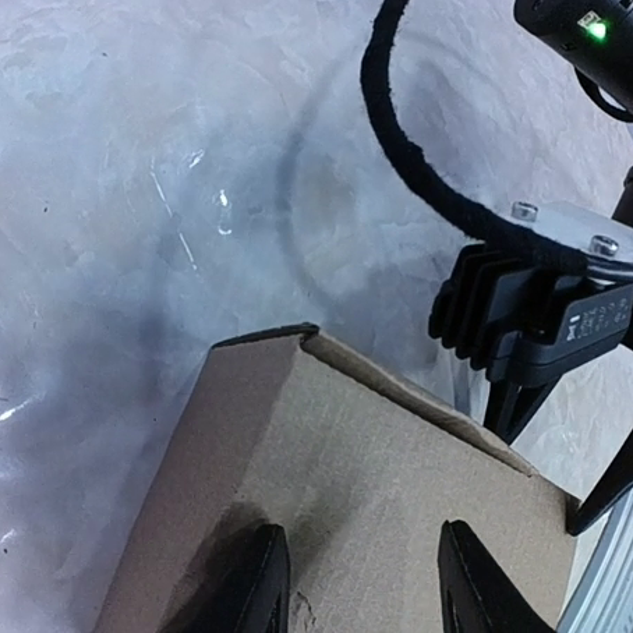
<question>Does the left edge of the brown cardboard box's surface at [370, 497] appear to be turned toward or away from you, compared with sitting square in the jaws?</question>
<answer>toward</answer>
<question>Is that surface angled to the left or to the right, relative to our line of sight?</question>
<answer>right</answer>
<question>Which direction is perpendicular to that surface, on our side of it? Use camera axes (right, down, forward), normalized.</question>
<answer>[0.55, -0.08, -0.83]</answer>
